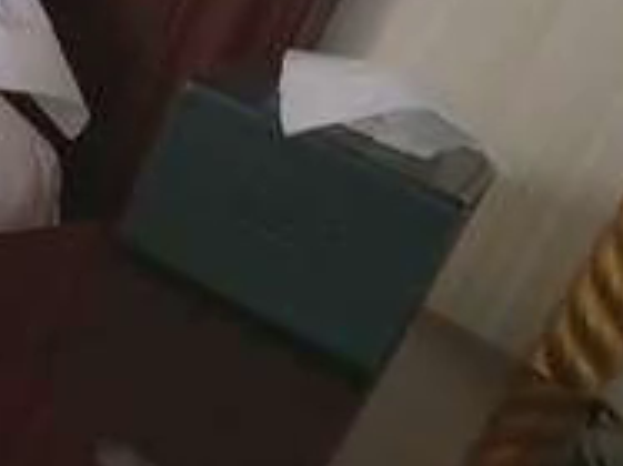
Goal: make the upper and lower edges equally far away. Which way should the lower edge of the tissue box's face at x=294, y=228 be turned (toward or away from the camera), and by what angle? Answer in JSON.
{"turn": "toward", "degrees": 15}
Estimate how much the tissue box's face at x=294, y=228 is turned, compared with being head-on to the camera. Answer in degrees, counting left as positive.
9
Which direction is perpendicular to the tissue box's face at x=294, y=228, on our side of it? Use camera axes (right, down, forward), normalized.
(-0.14, 0.26, -0.96)
